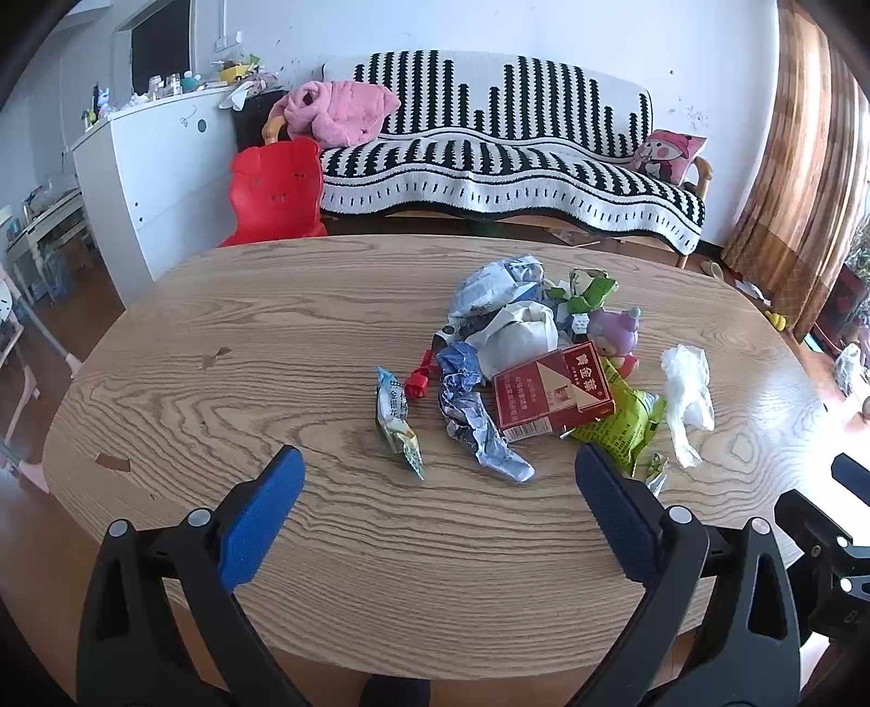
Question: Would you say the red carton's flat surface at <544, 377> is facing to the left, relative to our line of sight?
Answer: yes

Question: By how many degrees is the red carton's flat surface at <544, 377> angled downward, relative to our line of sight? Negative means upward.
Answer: -30

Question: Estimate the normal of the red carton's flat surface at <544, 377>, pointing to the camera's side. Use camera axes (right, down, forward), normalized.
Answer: x=-0.54, y=-0.53, z=-0.65

